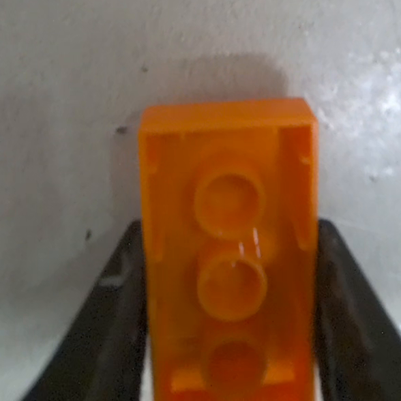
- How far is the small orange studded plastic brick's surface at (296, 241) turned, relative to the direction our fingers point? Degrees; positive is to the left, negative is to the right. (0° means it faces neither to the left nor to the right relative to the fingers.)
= -3
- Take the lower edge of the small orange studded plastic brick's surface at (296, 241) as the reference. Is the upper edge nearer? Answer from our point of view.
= Yep
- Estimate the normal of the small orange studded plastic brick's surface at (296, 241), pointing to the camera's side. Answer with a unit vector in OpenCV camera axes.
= x=0.00, y=0.49, z=-0.87
